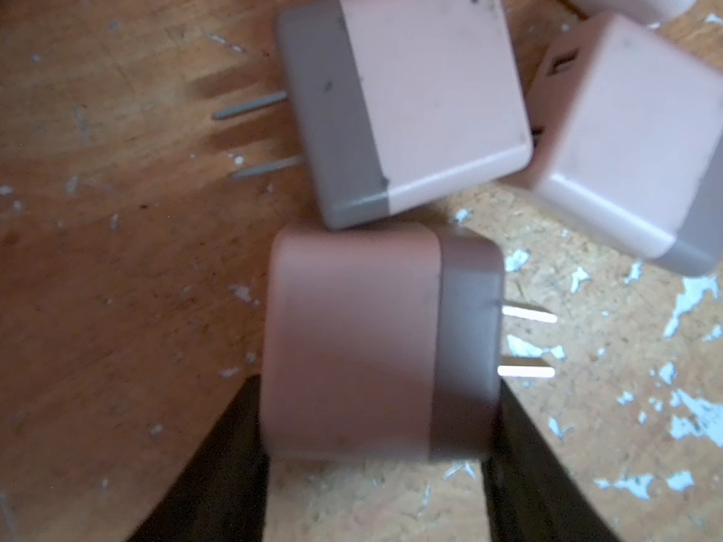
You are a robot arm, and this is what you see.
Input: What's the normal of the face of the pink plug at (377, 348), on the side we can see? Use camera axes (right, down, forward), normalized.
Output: x=0.03, y=0.19, z=-0.98
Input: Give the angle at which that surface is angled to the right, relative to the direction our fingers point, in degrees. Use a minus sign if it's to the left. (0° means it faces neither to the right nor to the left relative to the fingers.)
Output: 3
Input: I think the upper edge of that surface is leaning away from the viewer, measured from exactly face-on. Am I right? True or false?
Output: false
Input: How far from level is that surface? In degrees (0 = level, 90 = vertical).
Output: 7°
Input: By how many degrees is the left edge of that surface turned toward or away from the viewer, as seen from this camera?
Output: toward by 4°
